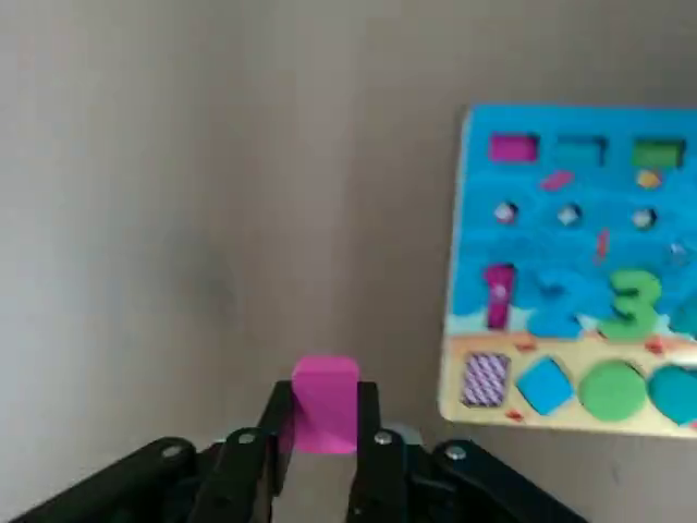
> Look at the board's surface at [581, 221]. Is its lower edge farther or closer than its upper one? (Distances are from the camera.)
farther
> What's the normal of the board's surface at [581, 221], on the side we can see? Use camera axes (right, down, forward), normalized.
x=-0.08, y=0.22, z=-0.97
